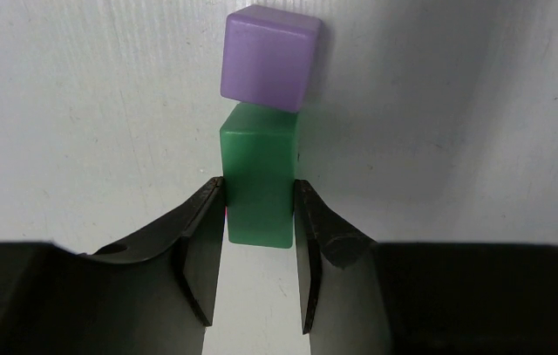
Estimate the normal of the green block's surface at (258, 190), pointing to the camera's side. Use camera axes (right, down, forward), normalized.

x=-0.09, y=0.51, z=-0.85

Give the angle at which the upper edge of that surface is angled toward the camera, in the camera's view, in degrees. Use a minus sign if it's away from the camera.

33

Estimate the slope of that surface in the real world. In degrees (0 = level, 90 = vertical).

6 degrees

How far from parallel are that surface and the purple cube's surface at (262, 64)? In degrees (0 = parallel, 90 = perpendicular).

6 degrees

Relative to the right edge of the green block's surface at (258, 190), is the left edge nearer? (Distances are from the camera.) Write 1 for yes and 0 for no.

0

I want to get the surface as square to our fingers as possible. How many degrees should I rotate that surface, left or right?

turn it 6 degrees right

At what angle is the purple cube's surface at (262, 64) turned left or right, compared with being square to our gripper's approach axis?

12 degrees left

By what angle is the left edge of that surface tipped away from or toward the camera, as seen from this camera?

14 degrees away

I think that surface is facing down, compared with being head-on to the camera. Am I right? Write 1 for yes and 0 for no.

1

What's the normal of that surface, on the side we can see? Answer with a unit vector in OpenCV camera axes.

x=-0.19, y=0.53, z=-0.83

